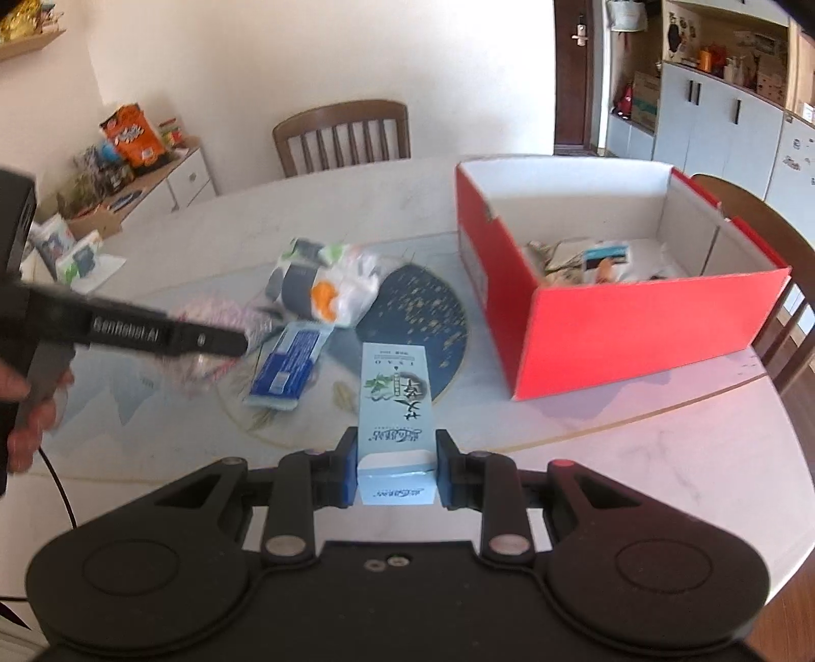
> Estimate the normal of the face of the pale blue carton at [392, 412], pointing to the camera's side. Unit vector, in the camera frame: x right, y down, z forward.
[0.06, -0.79, -0.62]
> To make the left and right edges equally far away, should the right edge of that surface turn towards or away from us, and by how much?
turn it 3° towards us
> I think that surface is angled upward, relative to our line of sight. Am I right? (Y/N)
Y
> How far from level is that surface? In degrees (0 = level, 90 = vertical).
12°
